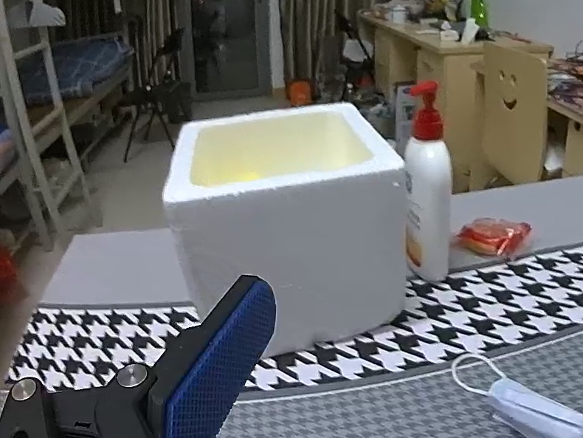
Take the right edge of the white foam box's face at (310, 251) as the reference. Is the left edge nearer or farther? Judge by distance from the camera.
Nearer
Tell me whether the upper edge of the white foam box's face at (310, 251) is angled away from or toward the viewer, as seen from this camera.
Toward the viewer
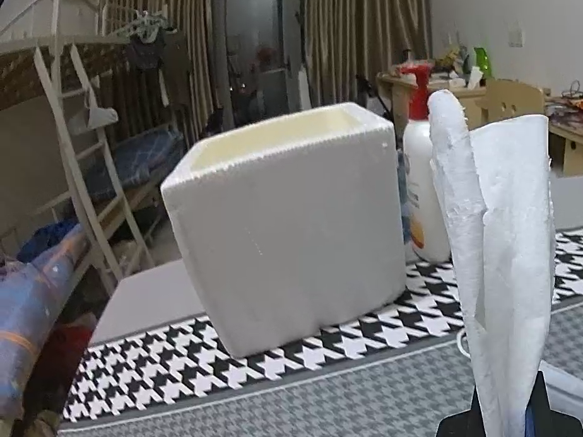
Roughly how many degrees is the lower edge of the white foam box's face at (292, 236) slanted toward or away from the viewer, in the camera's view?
Away from the viewer by 26 deg
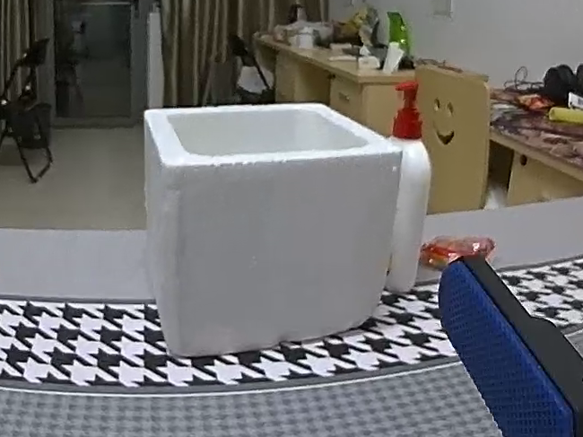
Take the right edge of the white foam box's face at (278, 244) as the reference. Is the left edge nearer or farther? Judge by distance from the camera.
Nearer
